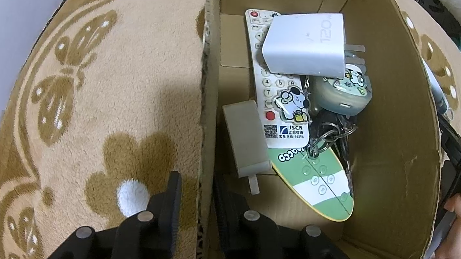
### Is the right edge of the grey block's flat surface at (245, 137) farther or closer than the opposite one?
Farther

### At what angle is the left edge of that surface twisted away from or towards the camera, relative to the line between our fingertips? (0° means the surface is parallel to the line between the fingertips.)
Away by 6 degrees

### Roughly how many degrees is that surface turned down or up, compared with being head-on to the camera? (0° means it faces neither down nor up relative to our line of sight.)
Up by 11 degrees

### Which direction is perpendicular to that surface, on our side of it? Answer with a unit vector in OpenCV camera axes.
(0.08, -0.22, -0.97)

